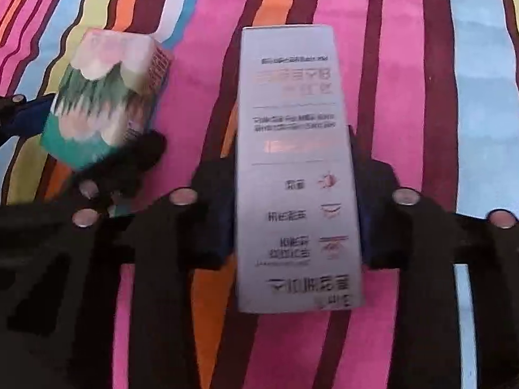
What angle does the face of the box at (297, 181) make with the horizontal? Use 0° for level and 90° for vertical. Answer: 8 degrees
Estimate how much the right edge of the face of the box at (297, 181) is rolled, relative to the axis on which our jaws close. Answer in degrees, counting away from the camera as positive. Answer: -2
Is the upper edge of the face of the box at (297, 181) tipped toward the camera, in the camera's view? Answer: no
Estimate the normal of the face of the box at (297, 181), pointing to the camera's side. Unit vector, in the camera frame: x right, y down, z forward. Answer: x=-0.13, y=-0.21, z=-0.97
